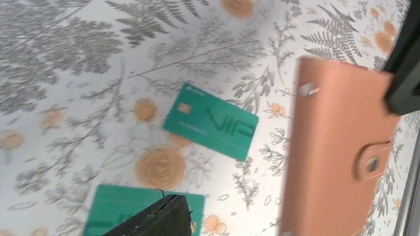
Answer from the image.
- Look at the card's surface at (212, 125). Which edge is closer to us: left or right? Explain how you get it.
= Normal (right, down, forward): x=0.26, y=-0.32, z=-0.91
Result: The left edge
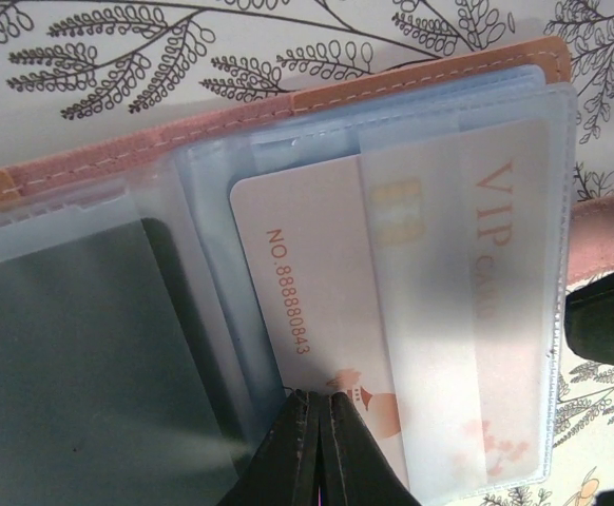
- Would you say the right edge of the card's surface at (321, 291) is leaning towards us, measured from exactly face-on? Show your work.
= Normal (right, down, forward): x=0.20, y=0.39, z=-0.90
Result: No
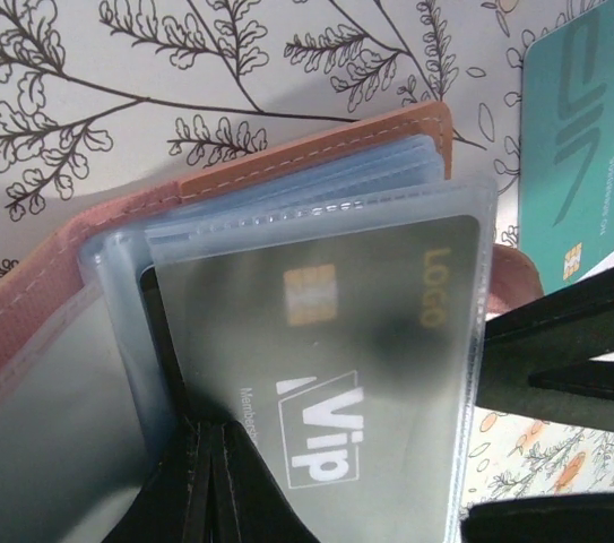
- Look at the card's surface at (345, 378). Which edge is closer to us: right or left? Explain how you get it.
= Normal (right, down, forward): x=0.20, y=0.48, z=-0.86
Result: The left edge
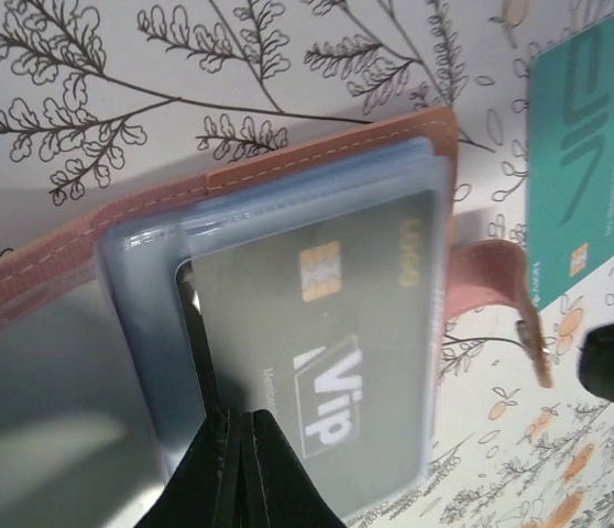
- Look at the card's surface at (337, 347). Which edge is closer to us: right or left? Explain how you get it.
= Normal (right, down, forward): x=0.51, y=0.36, z=-0.78
Result: The left edge
